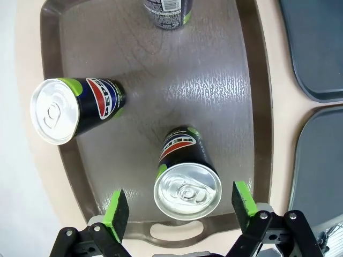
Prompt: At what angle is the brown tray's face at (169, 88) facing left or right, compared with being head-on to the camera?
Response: 3 degrees left

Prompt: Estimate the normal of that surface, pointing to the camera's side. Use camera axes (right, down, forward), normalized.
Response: [-0.05, 0.23, -0.97]

